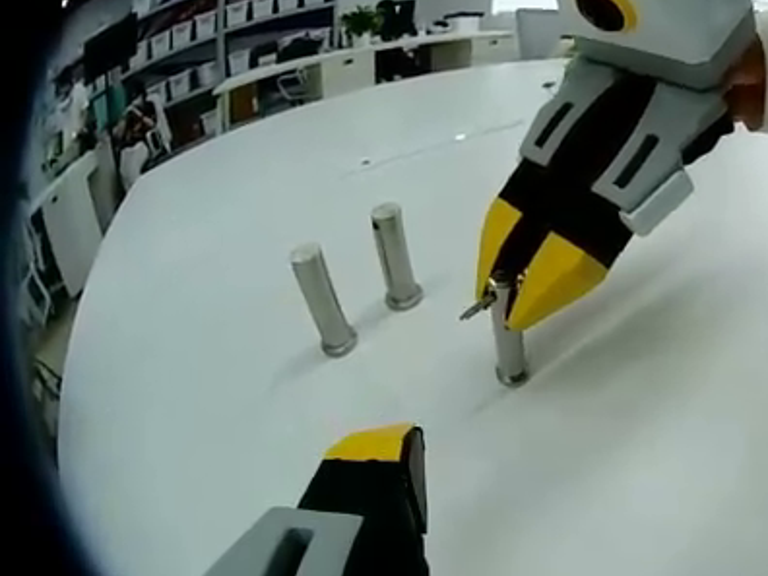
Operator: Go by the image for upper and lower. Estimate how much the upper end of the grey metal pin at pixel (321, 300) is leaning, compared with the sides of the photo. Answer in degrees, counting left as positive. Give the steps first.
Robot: Ends: upper (301, 245); lower (345, 354)
Result: 22
